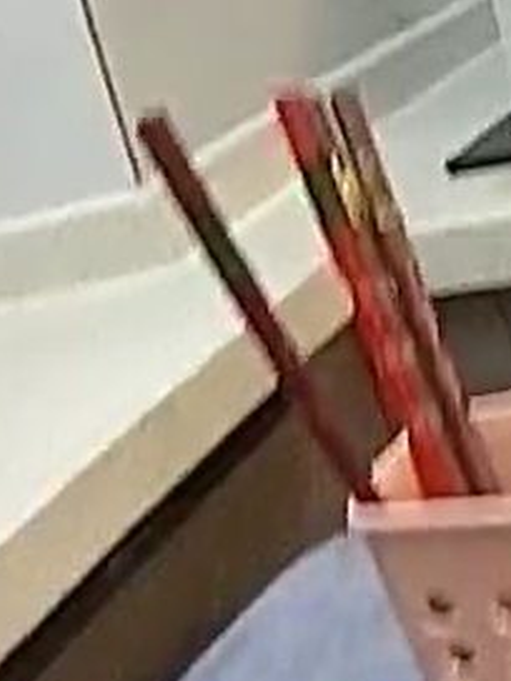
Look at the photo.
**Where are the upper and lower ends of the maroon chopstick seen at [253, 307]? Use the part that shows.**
[147, 113] and [364, 501]

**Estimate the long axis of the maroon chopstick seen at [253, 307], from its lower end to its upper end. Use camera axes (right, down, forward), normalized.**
x=-0.49, y=-0.84, z=-0.21

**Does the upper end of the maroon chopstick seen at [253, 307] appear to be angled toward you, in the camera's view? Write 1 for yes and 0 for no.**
1

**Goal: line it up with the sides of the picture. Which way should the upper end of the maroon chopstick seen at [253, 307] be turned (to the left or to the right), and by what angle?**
Turn it 29 degrees right

